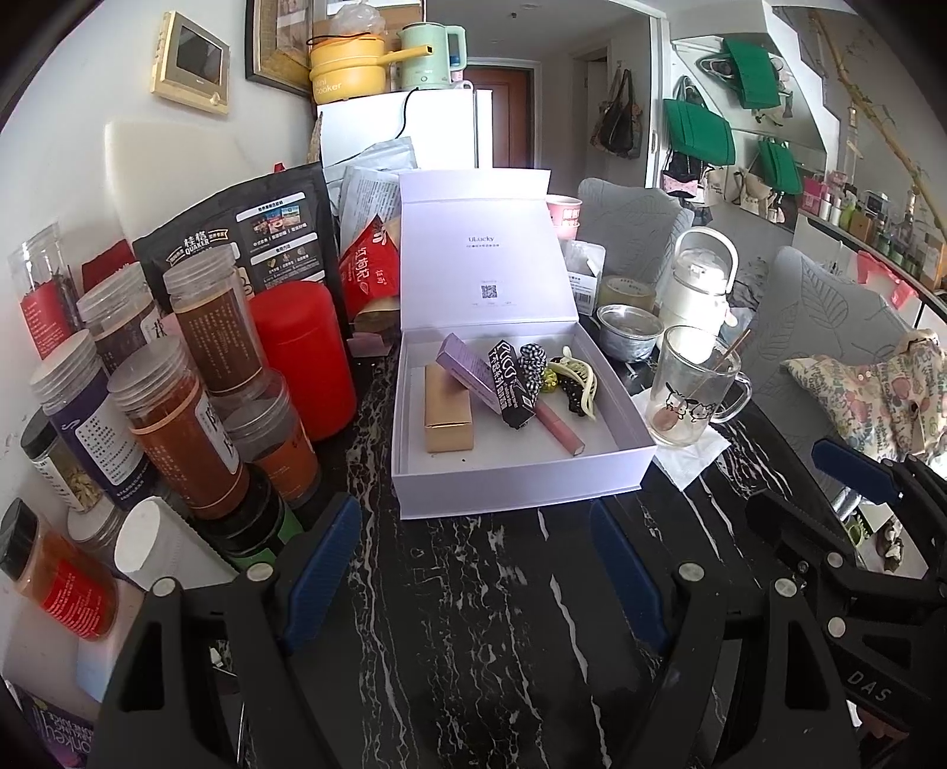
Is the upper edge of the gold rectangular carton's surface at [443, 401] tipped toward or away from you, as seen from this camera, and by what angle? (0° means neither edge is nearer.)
away from me by 50°
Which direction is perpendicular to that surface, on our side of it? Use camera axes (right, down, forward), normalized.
[0.00, -0.79, -0.61]
